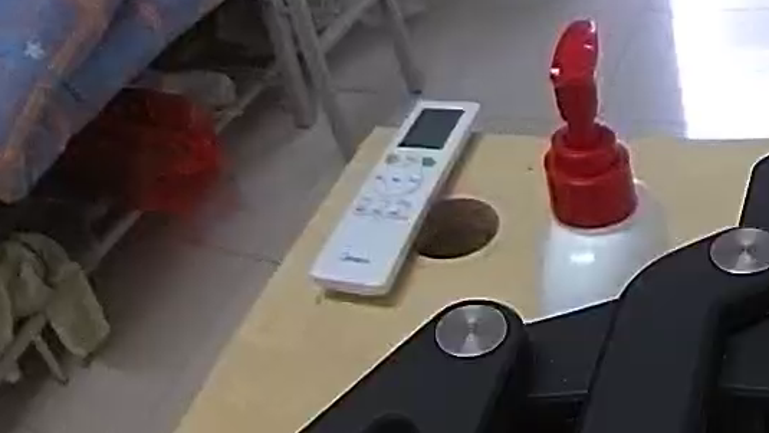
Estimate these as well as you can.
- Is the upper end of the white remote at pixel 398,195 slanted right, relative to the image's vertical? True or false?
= True.
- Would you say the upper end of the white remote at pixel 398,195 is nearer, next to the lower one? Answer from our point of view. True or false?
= False.
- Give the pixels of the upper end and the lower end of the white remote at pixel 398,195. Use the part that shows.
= 460,92 and 339,299
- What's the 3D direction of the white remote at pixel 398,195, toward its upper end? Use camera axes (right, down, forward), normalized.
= [0.40, -0.63, 0.66]
